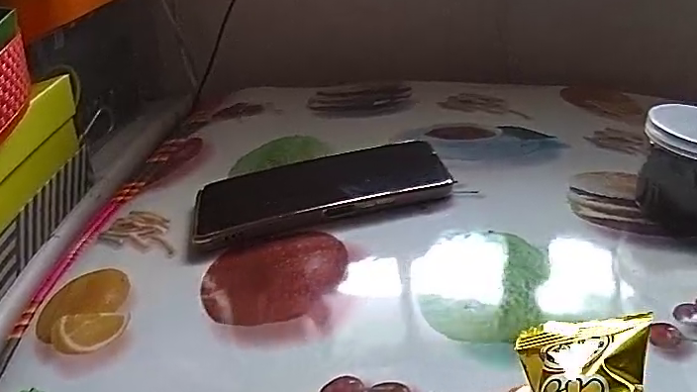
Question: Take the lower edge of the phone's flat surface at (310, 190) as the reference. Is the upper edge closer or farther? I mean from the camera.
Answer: farther

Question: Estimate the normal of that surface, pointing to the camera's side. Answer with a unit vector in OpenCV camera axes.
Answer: (-0.11, -0.86, -0.49)

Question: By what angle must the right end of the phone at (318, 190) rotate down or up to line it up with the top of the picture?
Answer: turn it down by 13°

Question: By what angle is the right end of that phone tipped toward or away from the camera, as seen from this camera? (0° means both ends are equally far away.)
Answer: away from the camera by 3°

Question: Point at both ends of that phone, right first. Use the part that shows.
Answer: (451, 164) and (187, 224)

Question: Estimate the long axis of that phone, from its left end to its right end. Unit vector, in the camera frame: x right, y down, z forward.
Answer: (0.98, -0.18, 0.10)

